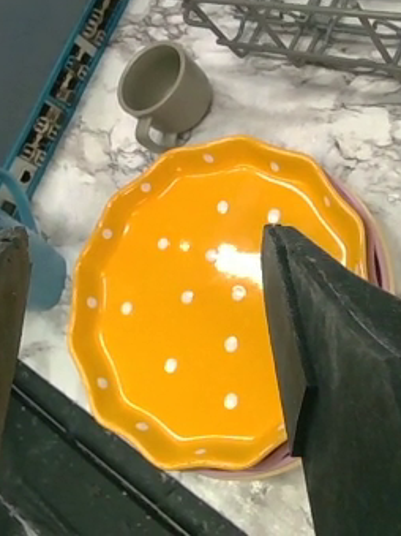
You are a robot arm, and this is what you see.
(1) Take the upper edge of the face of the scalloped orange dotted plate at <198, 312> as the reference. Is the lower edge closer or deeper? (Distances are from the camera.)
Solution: Closer
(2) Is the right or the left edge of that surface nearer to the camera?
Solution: The right edge
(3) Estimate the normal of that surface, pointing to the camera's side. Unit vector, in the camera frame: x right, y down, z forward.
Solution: (-0.46, -0.25, -0.85)
